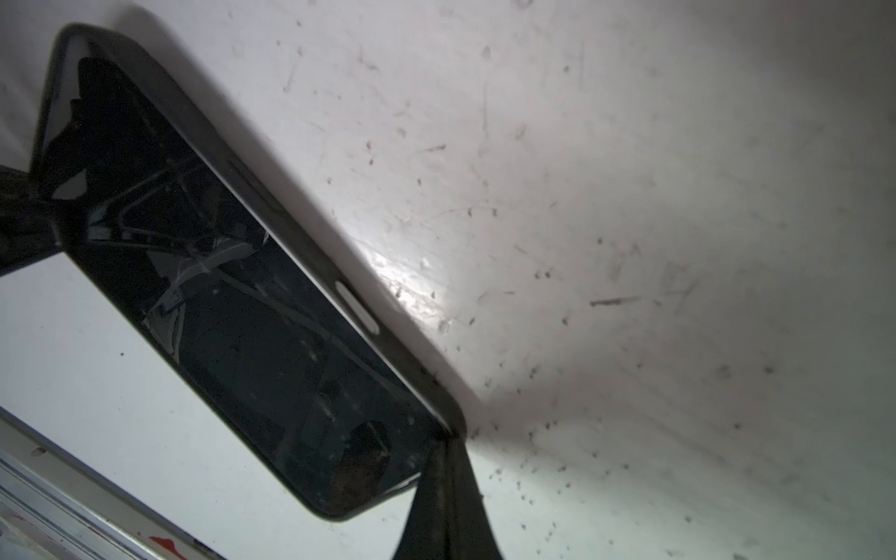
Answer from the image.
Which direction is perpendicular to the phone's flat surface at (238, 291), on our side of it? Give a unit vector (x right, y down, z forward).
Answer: (-0.17, 0.33, -0.93)
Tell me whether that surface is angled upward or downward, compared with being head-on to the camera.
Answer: Down
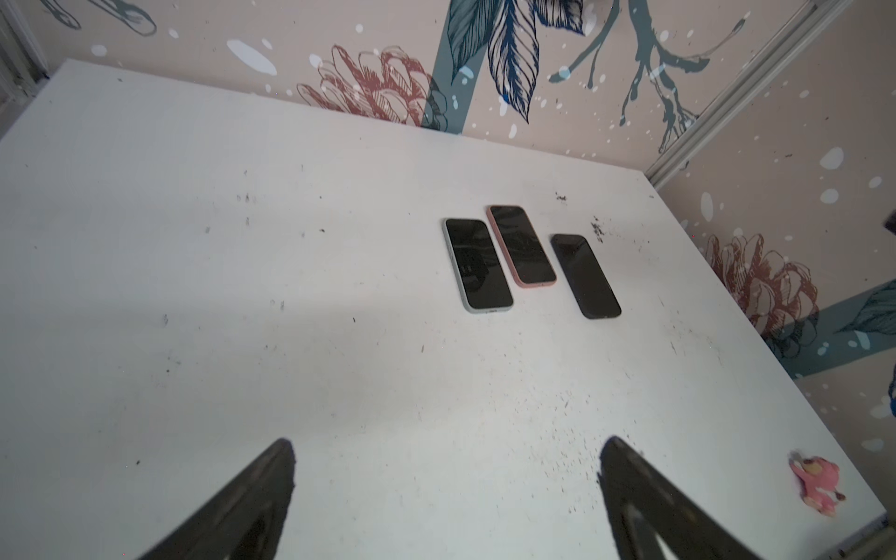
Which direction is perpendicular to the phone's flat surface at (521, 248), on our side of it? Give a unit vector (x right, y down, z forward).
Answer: (0.32, -0.53, -0.79)
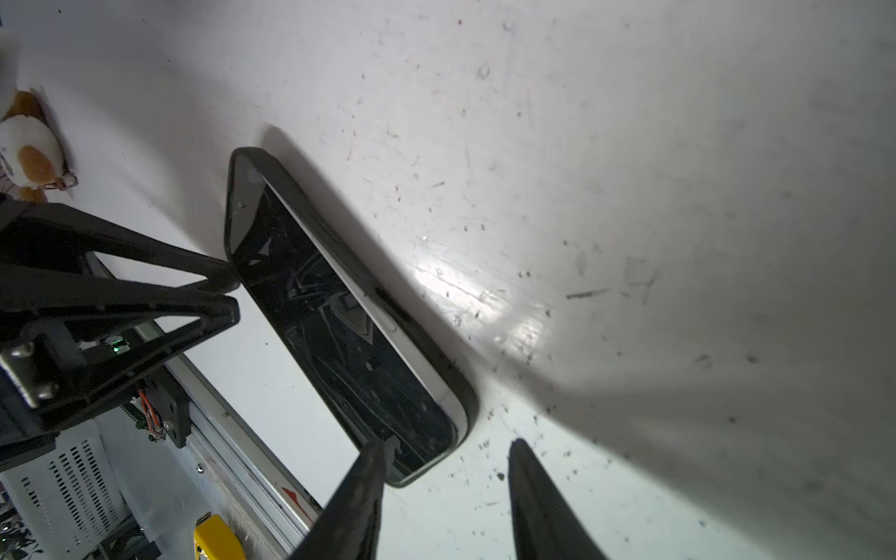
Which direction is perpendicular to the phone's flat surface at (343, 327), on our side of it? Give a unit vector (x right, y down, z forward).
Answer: (-0.51, 0.29, -0.81)
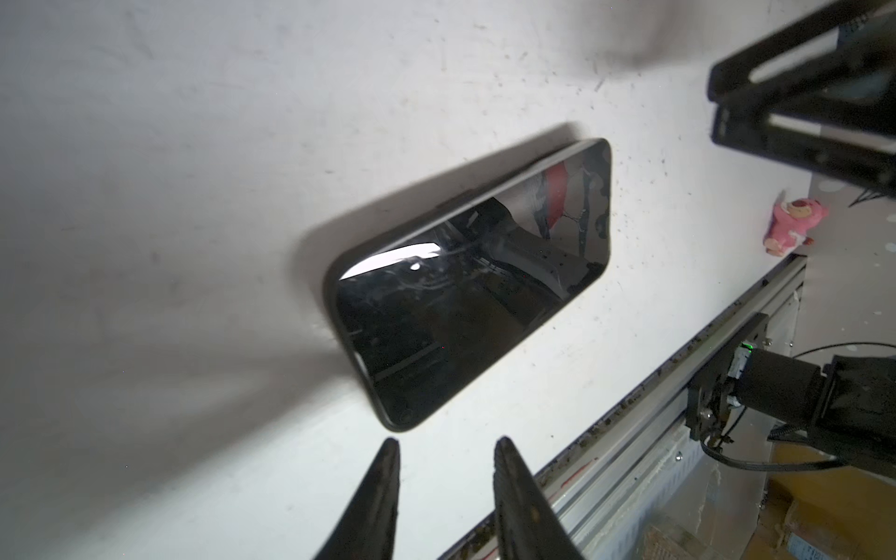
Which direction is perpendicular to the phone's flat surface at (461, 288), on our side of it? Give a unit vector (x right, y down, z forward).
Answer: (0.54, 0.25, -0.81)
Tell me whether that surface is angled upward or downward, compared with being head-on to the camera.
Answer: Down
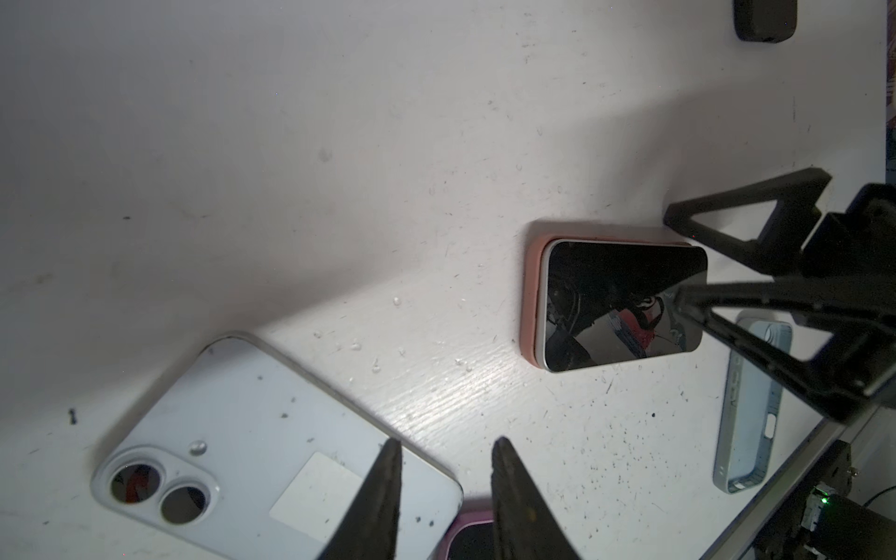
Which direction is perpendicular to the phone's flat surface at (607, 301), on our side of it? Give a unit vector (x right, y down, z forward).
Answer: (0.37, 0.11, -0.92)
